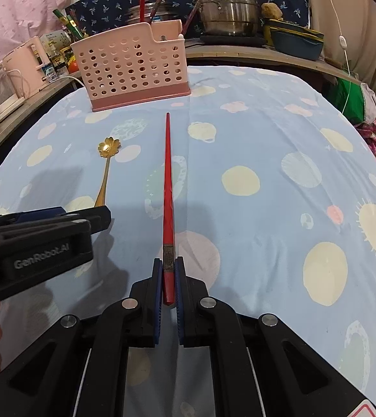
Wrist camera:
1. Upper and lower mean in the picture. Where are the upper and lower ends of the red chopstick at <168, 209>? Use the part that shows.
<167, 113> and <169, 305>
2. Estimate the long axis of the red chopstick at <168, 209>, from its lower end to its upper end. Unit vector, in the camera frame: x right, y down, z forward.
[-0.07, -0.78, 0.62]
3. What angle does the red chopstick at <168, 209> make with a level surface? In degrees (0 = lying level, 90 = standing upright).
3°.
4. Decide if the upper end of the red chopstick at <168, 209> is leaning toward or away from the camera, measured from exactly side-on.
Away from the camera.
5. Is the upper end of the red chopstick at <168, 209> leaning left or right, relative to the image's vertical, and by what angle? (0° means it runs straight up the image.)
0°.
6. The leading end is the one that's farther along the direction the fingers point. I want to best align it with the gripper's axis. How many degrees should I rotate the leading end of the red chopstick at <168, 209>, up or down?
Turn it down by 38°.
